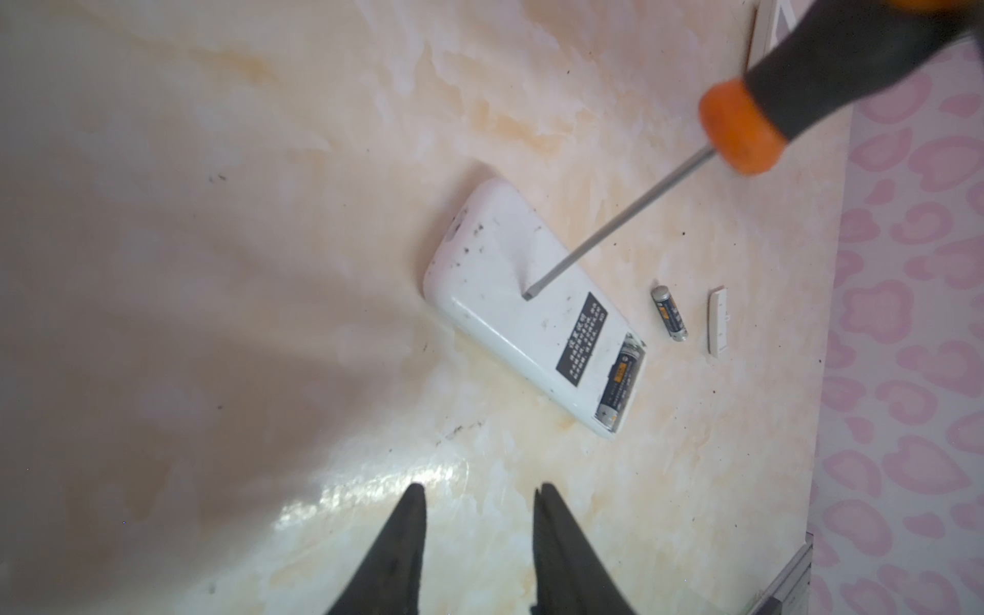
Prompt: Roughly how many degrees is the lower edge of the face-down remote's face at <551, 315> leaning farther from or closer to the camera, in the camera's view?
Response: 5 degrees farther from the camera

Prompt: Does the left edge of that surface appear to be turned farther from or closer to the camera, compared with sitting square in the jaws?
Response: closer to the camera

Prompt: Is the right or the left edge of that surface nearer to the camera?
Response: the left edge

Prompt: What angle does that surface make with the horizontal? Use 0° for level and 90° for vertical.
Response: 2 degrees

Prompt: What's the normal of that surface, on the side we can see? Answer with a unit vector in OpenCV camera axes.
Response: (0.59, 0.04, -0.81)

